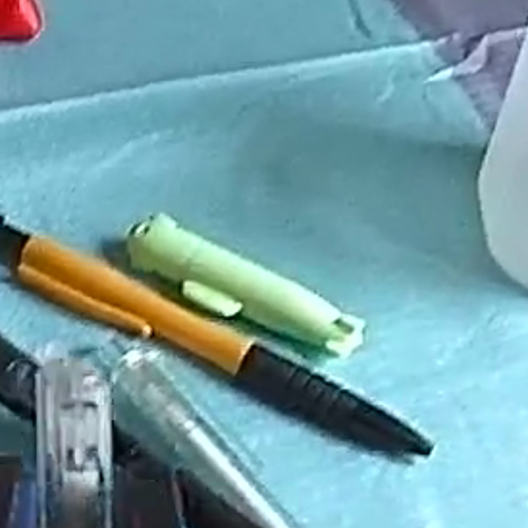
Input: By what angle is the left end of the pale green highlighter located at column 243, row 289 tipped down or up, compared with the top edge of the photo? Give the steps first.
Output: Ends: left column 126, row 236; right column 360, row 342
Result: 24 degrees up
